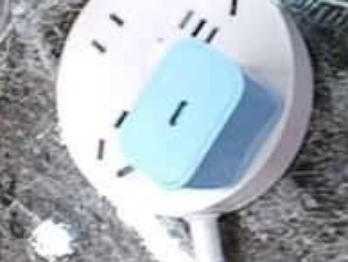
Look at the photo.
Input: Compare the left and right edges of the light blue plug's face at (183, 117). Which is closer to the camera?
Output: Right
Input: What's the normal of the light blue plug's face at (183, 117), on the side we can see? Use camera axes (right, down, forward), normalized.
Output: [-0.41, -0.10, -0.91]
